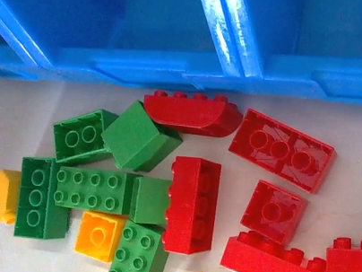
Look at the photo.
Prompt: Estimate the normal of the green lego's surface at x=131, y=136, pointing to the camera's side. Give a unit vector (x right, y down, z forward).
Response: [-0.51, -0.19, -0.84]

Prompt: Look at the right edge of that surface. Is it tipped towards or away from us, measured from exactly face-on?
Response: Towards us.

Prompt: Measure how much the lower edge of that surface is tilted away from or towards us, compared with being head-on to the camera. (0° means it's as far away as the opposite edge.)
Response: 13° towards us.

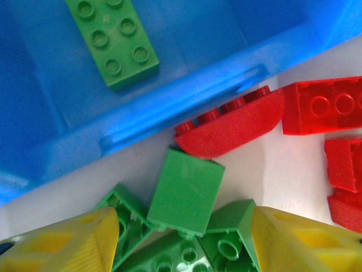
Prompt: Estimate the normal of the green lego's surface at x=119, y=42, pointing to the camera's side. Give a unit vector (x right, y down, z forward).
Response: [0.10, 0.06, -0.99]

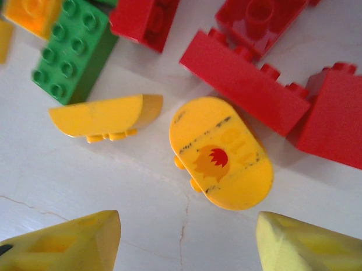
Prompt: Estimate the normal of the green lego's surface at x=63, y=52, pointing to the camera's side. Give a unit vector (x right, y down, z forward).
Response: [-0.23, 0.17, -0.96]

